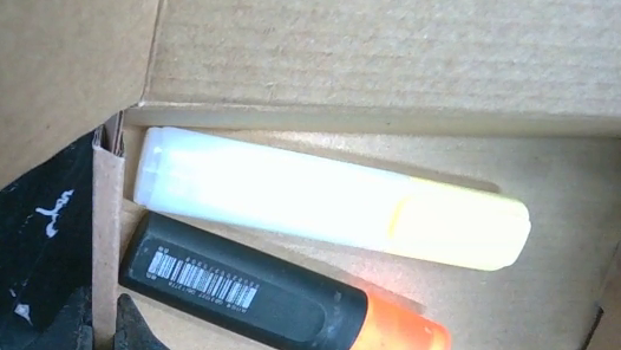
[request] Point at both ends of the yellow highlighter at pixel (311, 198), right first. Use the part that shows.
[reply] (526, 240) and (139, 165)
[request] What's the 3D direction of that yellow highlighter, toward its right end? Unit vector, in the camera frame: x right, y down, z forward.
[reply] (0.87, 0.20, 0.45)
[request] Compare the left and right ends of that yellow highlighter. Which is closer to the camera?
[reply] Left.
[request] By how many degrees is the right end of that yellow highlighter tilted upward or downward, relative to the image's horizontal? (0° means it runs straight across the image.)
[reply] Down by 11 degrees.
